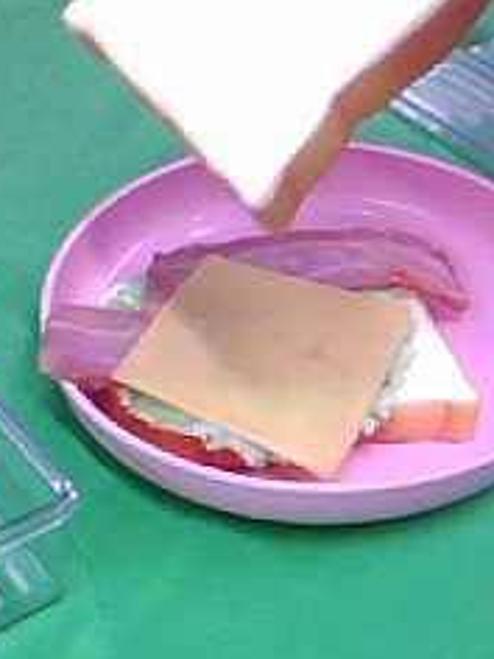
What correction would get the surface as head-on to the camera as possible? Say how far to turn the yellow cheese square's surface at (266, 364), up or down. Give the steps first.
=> Normal (right, down, forward): (0.11, -0.62, -0.78)
Result: Turn it down by 37°
